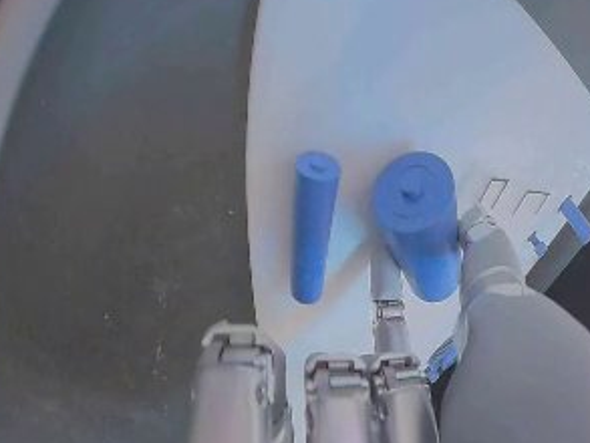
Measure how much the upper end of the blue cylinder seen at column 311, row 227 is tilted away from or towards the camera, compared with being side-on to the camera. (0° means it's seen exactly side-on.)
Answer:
41° towards the camera
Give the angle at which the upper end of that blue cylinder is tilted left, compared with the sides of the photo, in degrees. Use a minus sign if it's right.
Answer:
-6
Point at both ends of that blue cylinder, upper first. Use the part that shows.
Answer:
column 320, row 152 and column 305, row 303
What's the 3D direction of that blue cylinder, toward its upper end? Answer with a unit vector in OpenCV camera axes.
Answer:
[0.06, -0.78, -0.62]
